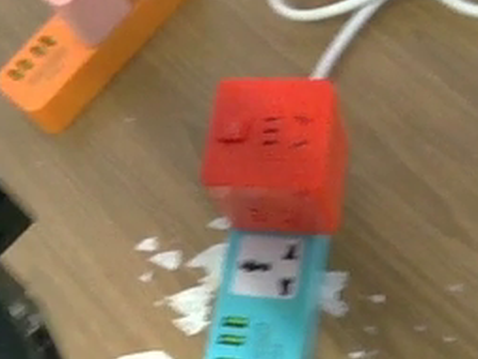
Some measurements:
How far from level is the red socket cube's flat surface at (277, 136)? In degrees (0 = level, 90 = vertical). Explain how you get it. Normal (right, down, forward): [-0.22, -0.41, -0.89]
Up: [-0.24, -0.45, -0.86]
Result: 3°
